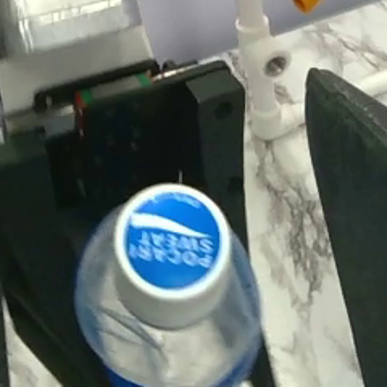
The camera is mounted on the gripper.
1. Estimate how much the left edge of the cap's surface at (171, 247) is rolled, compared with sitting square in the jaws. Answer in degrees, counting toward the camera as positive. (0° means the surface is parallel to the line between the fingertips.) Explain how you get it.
Normal (right, down, forward): x=-0.06, y=-0.34, z=-0.94
Line between the fingertips: x=1.00, y=-0.02, z=0.04
Result: -5
